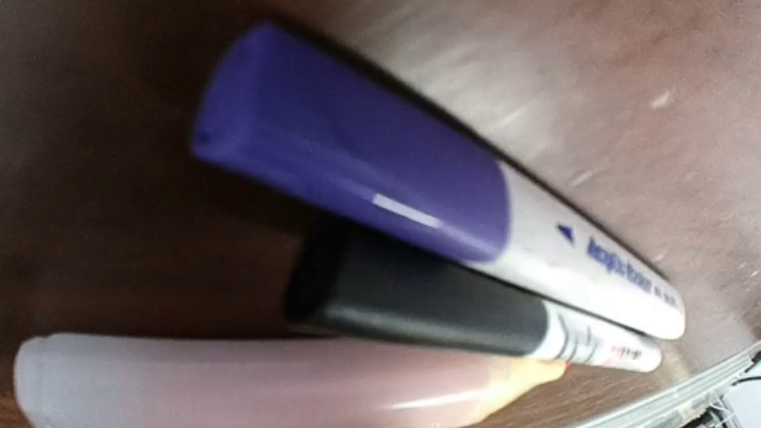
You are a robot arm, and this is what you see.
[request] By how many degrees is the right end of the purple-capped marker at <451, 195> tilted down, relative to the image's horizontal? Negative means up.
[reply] 29
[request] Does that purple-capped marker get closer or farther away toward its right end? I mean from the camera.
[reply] Farther away
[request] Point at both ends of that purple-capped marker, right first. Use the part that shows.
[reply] <683, 329> and <213, 73>
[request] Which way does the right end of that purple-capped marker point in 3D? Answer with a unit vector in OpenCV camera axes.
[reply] [0.76, 0.34, 0.56]
